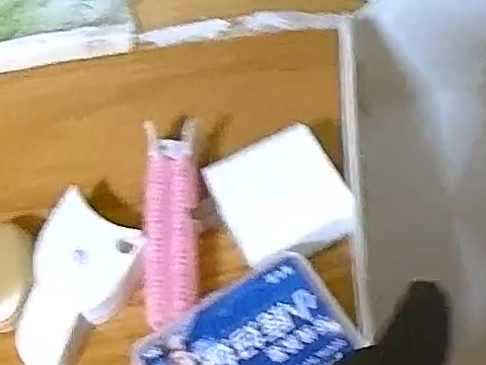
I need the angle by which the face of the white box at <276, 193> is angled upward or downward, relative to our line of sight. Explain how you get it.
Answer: Normal (right, down, forward): (-0.13, -0.51, -0.85)
Result: Up by 30 degrees
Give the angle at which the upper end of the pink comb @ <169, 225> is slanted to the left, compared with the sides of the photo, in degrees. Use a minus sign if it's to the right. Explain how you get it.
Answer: Ends: upper <175, 118>; lower <172, 331>
Result: -1
